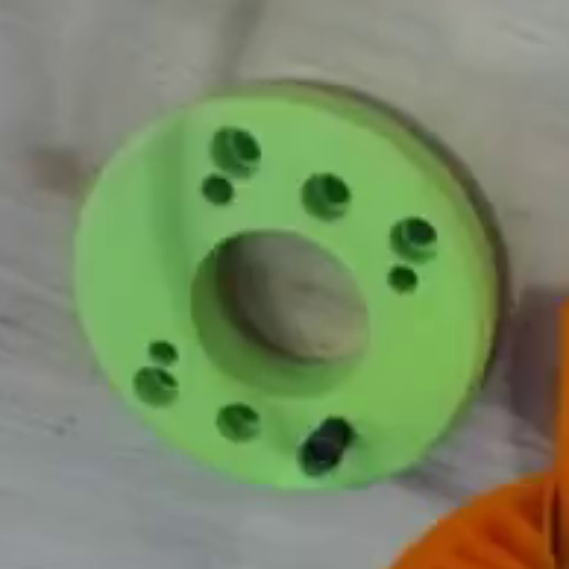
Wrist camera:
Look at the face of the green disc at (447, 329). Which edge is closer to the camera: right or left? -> the right edge
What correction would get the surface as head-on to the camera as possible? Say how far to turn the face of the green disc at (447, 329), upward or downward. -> turn it upward by 21°
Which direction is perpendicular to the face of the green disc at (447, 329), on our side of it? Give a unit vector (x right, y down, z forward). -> [-0.28, 0.33, -0.90]
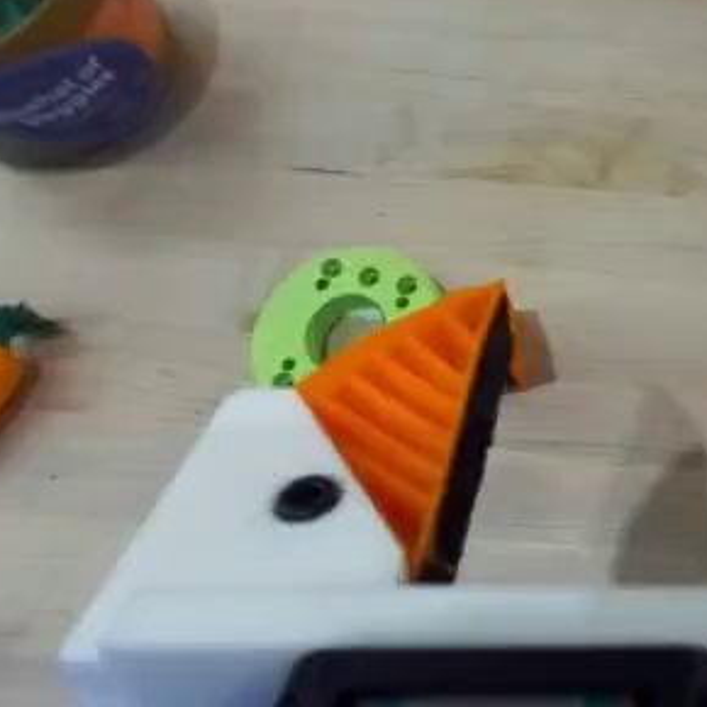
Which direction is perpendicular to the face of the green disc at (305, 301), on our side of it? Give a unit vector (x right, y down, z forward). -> [-0.35, -0.25, -0.90]
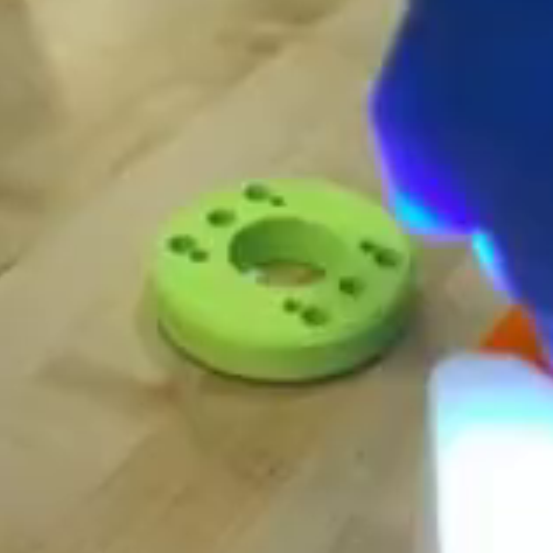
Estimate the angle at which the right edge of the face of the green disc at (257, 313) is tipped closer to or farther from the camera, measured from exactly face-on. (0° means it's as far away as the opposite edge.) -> closer to the camera by 1°
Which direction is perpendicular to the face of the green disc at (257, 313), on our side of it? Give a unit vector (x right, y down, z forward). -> [0.00, -0.76, -0.64]
